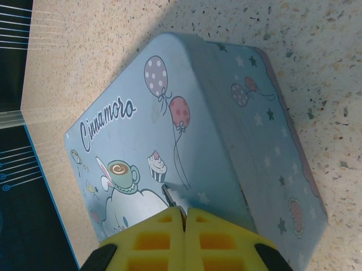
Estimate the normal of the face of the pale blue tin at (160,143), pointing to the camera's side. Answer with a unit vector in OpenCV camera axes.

[-0.70, 0.21, -0.69]

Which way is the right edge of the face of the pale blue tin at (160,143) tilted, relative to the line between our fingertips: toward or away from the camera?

Toward.

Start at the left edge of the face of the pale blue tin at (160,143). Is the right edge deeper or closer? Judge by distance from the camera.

Closer.

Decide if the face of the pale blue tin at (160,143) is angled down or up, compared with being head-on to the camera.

Down.

